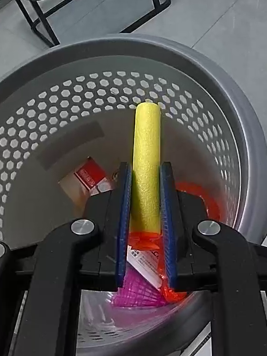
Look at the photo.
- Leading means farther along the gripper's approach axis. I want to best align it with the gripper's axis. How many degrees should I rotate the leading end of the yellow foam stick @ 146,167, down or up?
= turn it down by 35°
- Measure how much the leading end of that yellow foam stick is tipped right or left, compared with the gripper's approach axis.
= right by 1°
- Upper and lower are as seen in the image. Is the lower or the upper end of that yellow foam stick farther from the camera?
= upper
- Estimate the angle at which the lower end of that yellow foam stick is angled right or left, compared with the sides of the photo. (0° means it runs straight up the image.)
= left by 1°
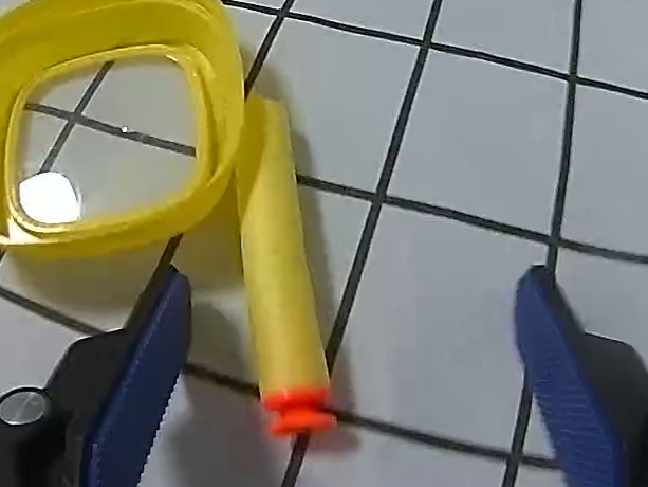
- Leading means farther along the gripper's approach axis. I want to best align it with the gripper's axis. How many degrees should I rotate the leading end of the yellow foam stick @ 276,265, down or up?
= turn it down by 42°
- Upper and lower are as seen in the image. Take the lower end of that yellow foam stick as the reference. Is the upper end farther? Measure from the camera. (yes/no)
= yes
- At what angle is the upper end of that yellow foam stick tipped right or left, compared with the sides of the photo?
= left by 6°
